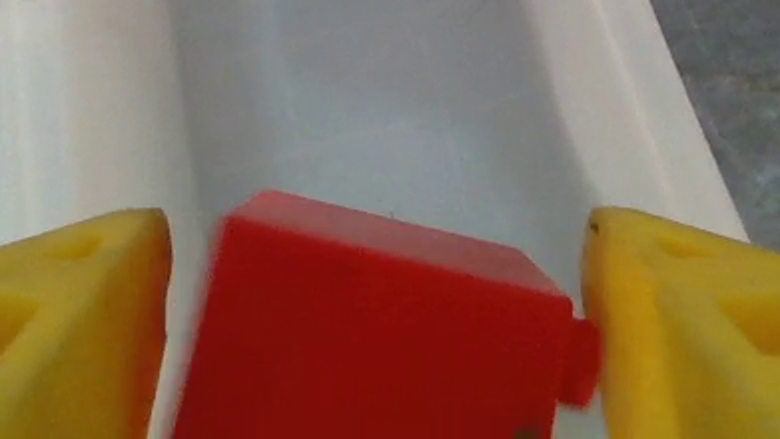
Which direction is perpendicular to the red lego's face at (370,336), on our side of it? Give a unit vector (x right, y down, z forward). [0.00, 0.19, -0.98]
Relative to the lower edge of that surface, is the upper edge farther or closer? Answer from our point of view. closer
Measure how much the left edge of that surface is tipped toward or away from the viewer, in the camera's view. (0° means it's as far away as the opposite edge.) away by 1 degree
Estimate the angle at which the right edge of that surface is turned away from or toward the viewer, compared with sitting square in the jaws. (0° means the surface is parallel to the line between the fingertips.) toward by 1 degree
